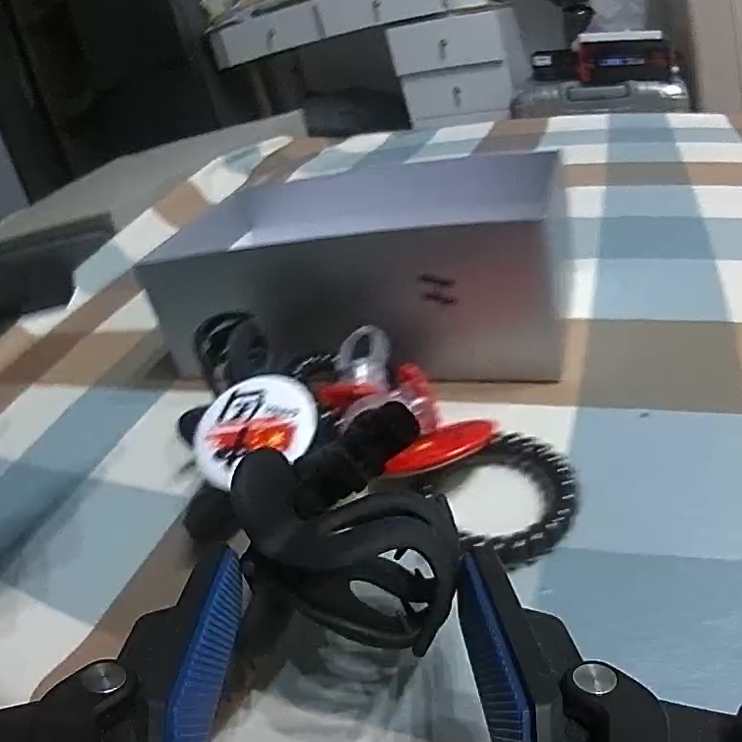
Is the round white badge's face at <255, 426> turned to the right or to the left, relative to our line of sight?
Left
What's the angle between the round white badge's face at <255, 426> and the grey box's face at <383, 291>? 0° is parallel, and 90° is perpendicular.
71°
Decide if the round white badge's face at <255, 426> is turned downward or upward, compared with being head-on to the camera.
Up
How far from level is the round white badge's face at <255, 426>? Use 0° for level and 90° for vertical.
18°
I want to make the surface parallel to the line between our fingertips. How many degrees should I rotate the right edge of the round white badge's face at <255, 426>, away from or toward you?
Turn it away from me by 17°
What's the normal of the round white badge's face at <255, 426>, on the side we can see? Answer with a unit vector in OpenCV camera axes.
[-0.26, -0.61, -0.75]
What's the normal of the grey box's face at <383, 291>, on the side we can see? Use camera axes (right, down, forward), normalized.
[-0.37, 0.55, -0.74]
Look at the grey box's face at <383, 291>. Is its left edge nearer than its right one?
No
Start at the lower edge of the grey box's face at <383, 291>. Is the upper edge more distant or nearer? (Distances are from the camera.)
Nearer
